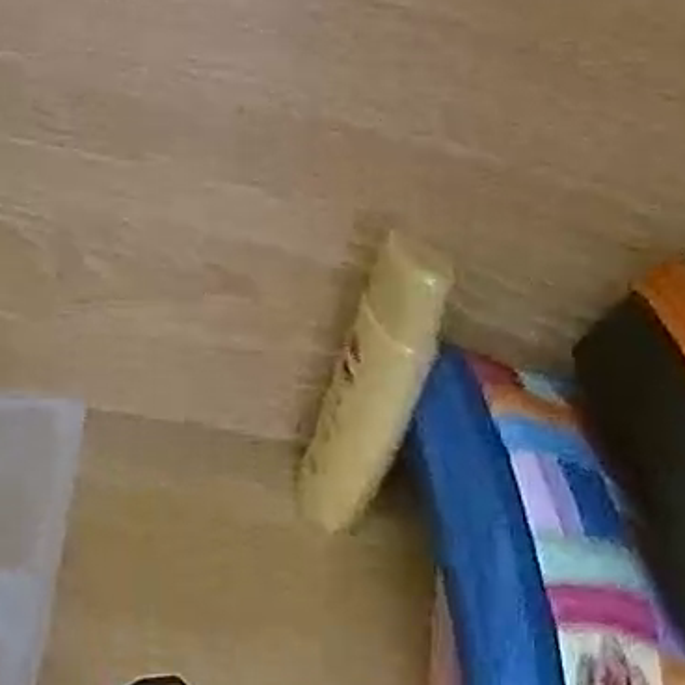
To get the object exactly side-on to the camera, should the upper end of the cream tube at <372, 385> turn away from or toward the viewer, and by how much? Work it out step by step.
Ends: upper <417, 238>; lower <320, 529>
Axis, lower to upper (right, down, forward): [0.29, -0.87, -0.41]
Result: turn it away from the viewer by 26 degrees
